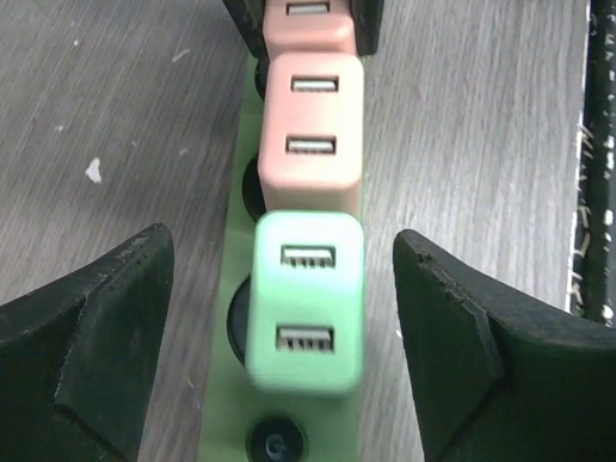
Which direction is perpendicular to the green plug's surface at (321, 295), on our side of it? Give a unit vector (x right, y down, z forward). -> [-0.05, -0.26, -0.96]
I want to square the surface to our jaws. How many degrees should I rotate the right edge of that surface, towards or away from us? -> Turn it away from us by 4 deg
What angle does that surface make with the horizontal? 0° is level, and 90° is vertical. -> 3 deg
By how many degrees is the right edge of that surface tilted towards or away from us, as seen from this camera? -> Towards us by 1 deg
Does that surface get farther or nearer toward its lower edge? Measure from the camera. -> Nearer
